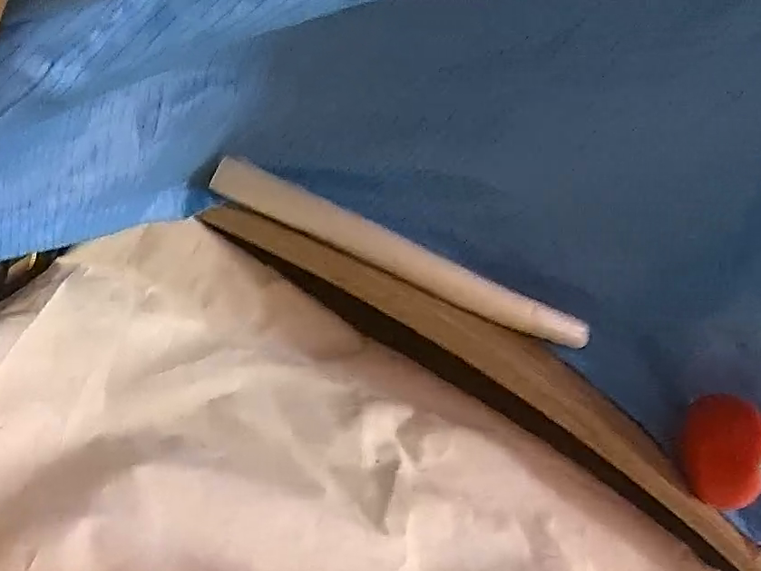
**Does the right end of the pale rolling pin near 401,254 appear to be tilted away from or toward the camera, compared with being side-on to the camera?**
away

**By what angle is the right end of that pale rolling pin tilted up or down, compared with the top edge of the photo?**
down by 25 deg

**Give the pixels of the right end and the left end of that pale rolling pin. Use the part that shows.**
581,353 and 211,179

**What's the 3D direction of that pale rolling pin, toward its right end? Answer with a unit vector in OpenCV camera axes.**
x=0.87, y=0.38, z=0.31

